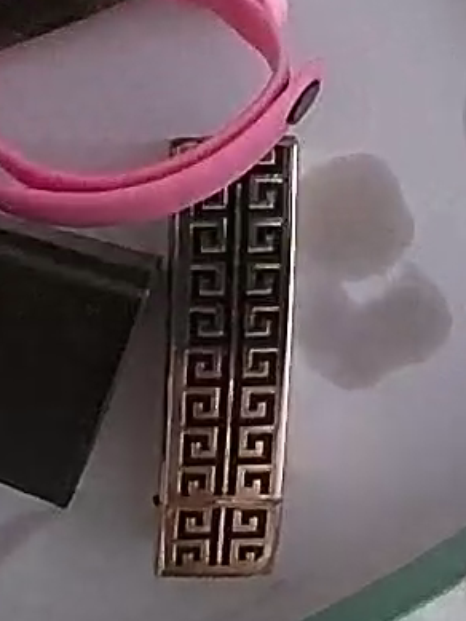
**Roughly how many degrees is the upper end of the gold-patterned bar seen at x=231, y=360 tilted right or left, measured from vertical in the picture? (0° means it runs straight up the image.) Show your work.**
Ends: upper x=241, y=137; lower x=214, y=579
Result: 4° right.

